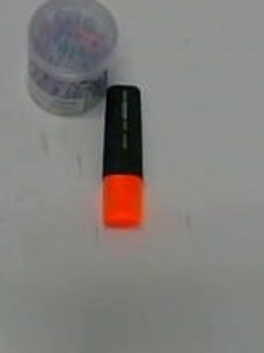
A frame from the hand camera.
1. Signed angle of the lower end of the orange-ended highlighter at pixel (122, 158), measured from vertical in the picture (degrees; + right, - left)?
0
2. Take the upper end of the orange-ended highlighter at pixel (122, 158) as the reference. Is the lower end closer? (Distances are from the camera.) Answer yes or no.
Yes.
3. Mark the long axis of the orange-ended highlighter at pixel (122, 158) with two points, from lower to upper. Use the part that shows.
(122, 227) and (122, 85)
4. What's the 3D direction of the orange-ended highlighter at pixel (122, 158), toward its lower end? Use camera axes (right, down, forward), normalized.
x=0.02, y=0.88, z=-0.47
